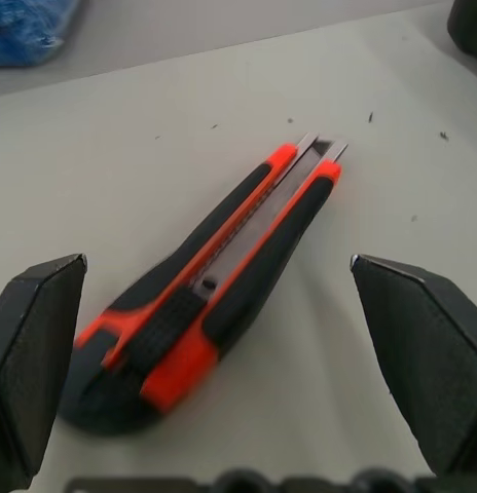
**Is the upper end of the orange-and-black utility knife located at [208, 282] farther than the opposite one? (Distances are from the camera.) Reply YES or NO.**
YES

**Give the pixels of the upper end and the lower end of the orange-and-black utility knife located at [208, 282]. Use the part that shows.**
[332, 135] and [80, 433]

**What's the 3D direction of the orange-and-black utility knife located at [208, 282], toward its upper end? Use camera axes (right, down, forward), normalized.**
[0.53, -0.64, 0.55]

